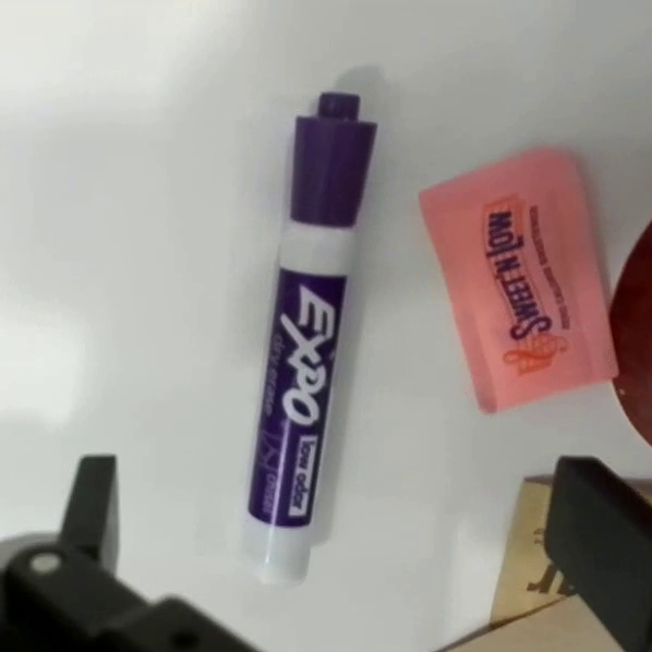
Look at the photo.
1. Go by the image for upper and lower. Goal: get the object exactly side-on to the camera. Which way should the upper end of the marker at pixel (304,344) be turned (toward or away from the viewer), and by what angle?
Turn it 17° away from the viewer.
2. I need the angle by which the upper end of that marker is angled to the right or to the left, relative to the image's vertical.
8° right.
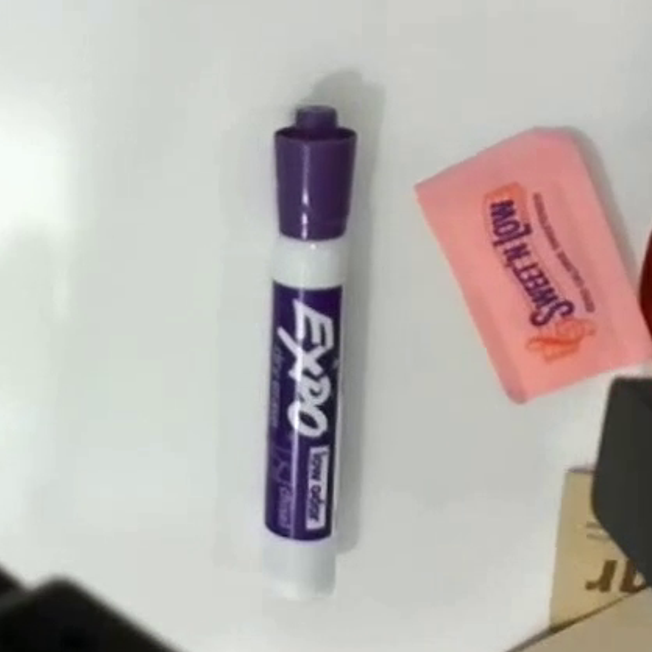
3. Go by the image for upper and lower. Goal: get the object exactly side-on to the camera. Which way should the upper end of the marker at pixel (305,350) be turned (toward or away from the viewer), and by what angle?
Turn it 25° away from the viewer.
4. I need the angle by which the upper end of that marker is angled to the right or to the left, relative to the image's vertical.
3° right.
